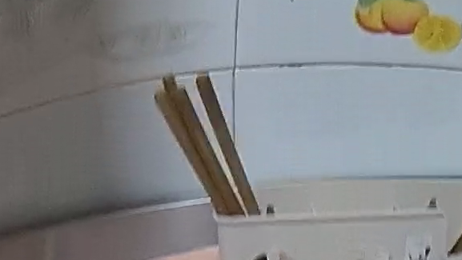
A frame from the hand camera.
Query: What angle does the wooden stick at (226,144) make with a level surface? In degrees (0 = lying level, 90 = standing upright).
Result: 66 degrees.
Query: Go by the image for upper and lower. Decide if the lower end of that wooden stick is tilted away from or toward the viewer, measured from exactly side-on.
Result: Away.
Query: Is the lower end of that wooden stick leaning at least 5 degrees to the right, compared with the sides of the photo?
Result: Yes.
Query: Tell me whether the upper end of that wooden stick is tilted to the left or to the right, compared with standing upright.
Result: Left.
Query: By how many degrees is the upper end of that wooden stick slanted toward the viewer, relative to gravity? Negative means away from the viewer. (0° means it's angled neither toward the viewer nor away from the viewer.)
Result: 19
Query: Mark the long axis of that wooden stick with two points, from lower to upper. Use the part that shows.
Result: (254,215) and (200,73)
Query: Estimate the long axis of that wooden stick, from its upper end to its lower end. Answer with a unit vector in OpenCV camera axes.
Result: (0.32, 0.82, 0.47)
